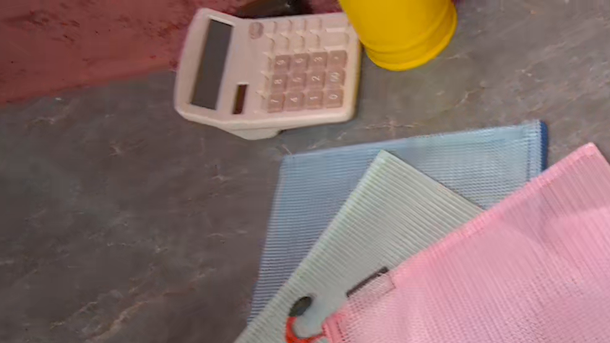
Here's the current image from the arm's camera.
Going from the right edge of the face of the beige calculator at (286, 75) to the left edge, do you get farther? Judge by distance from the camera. Yes
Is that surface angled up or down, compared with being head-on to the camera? Up
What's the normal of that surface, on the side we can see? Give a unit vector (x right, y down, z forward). (-0.45, -0.60, -0.66)
